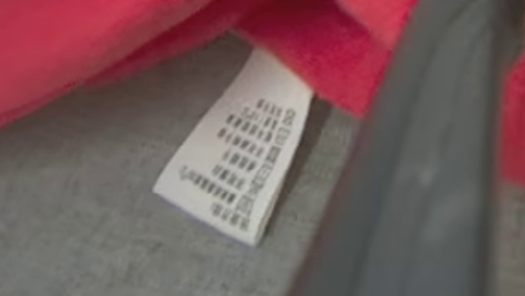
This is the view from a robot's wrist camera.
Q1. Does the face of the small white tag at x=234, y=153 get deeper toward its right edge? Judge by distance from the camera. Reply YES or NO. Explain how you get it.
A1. Normal (right, down, forward): [-0.46, -0.42, -0.78]
Result: NO

